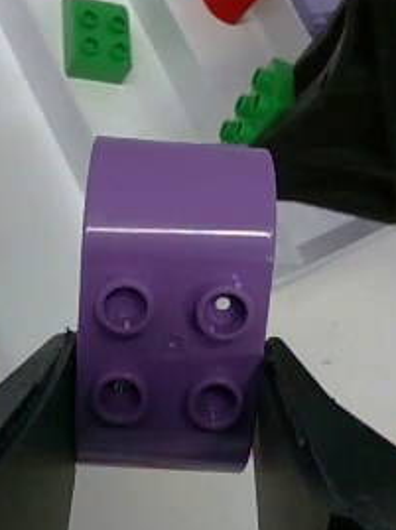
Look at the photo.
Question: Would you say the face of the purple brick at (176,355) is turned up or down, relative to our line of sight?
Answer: Down.

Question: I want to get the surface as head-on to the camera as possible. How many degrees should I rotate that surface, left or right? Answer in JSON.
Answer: {"turn": "left", "degrees": 1}

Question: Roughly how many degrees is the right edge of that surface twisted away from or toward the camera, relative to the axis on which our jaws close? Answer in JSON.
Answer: {"direction": "away", "degrees": 3}

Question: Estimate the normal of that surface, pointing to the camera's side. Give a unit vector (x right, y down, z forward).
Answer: (0.04, 0.36, -0.93)

